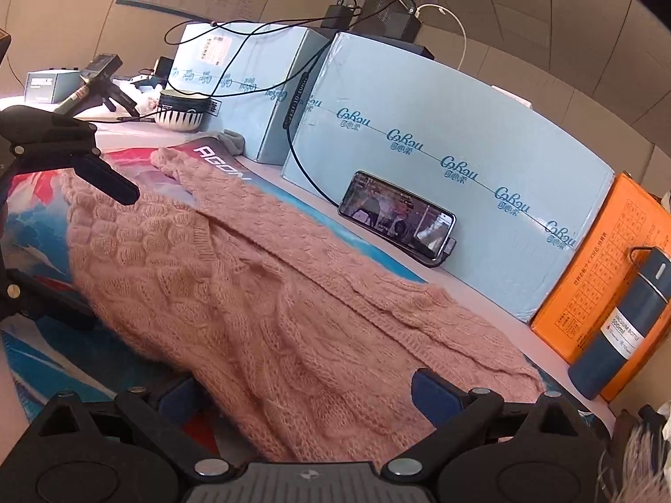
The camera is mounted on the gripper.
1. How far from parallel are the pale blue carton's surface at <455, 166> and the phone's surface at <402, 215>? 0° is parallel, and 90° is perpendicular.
15 degrees
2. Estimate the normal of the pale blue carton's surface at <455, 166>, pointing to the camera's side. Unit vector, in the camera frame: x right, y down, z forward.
(-0.39, 0.20, -0.90)
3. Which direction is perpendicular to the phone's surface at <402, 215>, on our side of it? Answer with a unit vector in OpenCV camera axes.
(-0.29, -0.03, -0.96)
